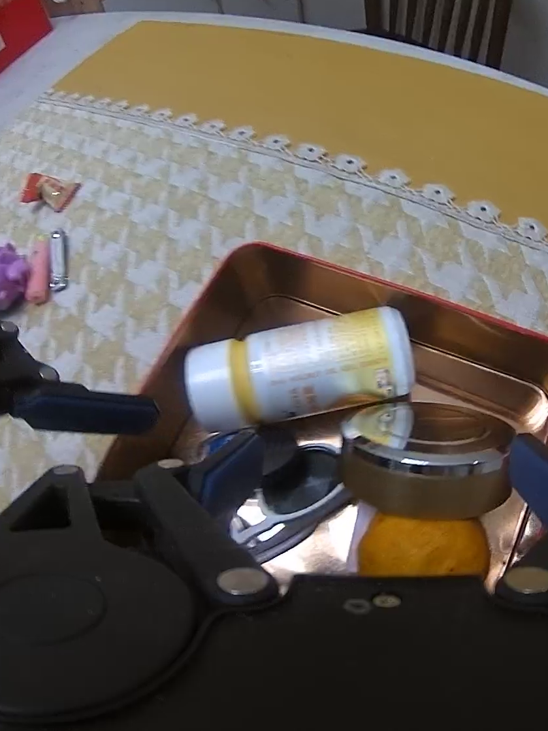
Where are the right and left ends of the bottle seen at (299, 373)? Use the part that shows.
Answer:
(412, 348) and (186, 396)
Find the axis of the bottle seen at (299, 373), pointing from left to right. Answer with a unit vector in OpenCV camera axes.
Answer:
[0.97, -0.21, -0.14]
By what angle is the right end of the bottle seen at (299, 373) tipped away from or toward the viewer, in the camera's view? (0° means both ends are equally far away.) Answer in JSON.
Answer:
{"direction": "toward", "degrees": 6}
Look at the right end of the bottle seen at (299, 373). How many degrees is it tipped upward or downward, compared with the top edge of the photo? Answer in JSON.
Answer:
{"direction": "up", "degrees": 12}
